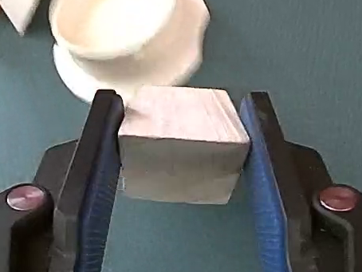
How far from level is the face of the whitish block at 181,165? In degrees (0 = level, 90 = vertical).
69°

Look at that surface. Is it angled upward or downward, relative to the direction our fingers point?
Downward

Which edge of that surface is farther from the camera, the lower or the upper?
The lower edge

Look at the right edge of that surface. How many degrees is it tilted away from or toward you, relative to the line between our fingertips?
6° toward me

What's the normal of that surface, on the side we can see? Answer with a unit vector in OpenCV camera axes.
x=-0.11, y=0.72, z=-0.69

